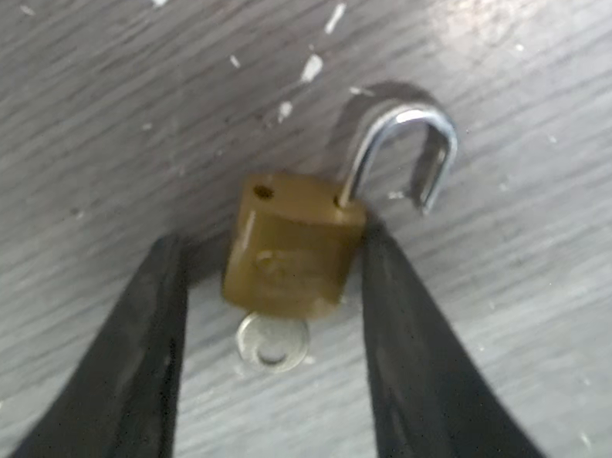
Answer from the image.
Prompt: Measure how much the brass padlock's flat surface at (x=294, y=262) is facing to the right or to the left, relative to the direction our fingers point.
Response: 2° right.

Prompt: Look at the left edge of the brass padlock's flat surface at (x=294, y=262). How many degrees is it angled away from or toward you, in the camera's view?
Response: 7° toward.

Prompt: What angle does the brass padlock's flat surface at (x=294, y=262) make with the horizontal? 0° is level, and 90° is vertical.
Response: 6°.

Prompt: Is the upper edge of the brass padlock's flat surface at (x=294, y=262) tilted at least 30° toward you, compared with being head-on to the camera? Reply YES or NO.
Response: YES

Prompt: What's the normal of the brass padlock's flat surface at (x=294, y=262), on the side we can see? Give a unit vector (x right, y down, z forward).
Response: x=0.11, y=0.64, z=-0.76

